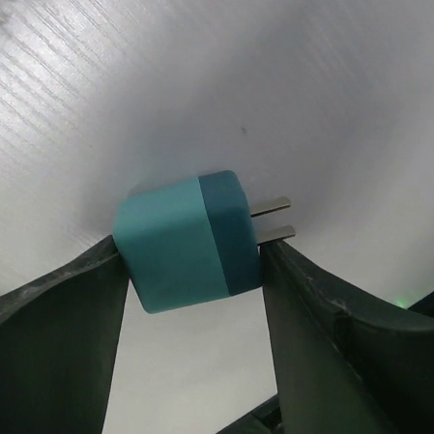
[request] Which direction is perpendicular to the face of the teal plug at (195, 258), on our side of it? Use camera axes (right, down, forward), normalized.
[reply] (0.07, 0.44, -0.89)
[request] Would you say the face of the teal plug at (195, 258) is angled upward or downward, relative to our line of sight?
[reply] Down.
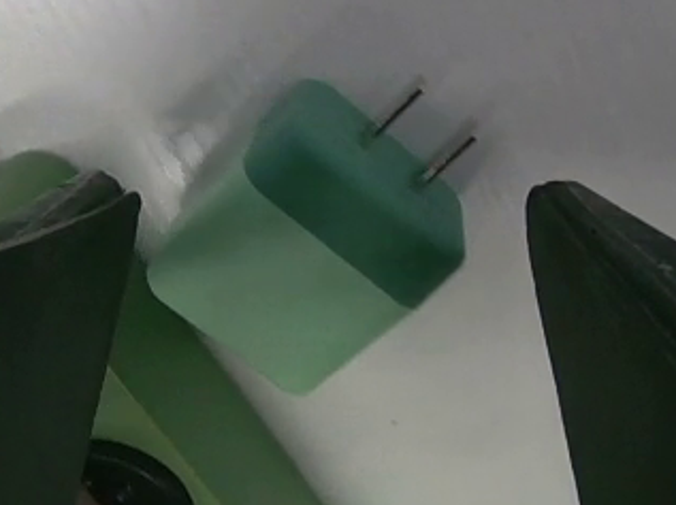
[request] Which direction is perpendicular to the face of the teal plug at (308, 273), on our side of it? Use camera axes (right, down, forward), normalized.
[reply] (-0.11, 0.50, -0.86)
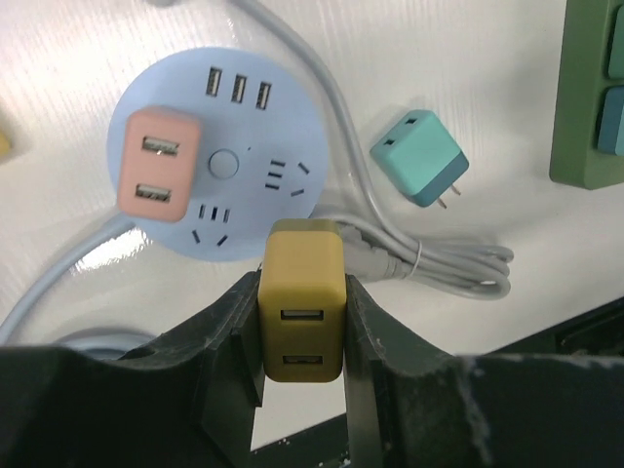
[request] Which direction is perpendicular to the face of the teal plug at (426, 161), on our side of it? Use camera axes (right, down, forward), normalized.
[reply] (0.23, 0.31, -0.92)
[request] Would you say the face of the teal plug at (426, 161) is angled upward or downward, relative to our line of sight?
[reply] Down.
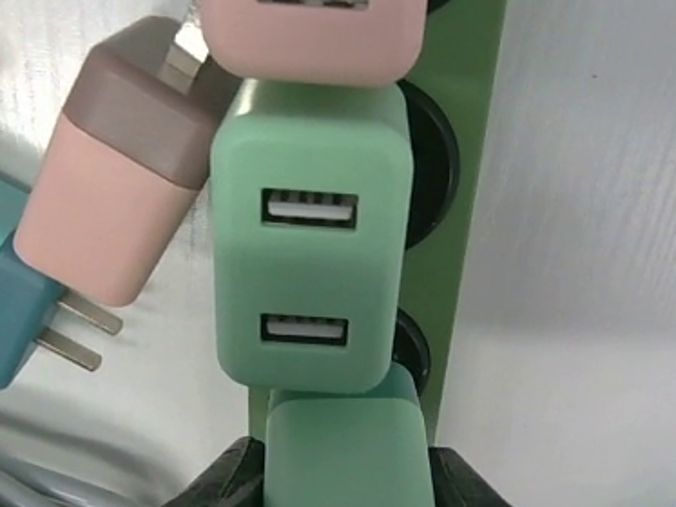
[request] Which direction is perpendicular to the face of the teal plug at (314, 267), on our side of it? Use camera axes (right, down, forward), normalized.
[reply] (-0.02, 0.41, -0.91)
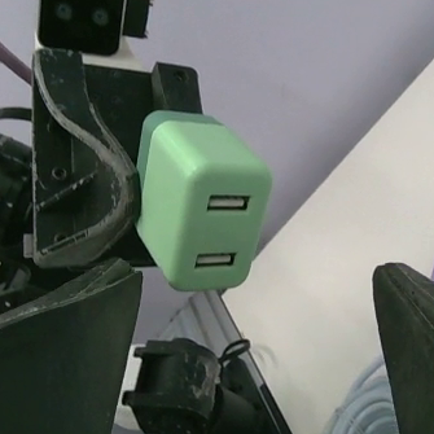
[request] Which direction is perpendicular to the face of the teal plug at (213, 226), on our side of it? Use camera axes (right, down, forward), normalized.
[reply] (0.33, 0.47, -0.82)
